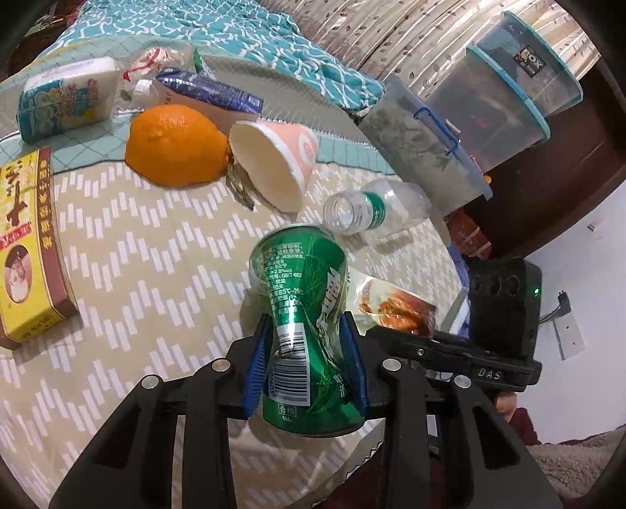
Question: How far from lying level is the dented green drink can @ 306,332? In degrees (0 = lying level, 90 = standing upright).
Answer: 8°

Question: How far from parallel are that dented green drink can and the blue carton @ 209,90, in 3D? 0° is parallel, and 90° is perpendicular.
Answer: 89°

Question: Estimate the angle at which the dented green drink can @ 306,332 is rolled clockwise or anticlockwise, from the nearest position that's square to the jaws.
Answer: anticlockwise by 2°

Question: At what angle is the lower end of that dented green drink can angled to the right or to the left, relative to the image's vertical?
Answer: to the right by 1°

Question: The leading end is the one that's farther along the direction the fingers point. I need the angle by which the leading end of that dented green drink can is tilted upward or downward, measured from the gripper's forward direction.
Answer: upward by 53°

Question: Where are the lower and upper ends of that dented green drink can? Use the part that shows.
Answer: 309,439 and 304,224

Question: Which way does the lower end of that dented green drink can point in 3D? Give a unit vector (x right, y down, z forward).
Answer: x=0.03, y=0.91, z=-0.41

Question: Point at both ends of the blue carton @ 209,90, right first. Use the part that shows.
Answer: 262,110 and 156,76

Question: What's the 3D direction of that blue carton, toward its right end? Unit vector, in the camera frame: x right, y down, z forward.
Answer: x=0.82, y=0.23, z=0.52

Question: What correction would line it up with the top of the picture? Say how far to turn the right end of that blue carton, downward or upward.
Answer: turn it upward by 17°

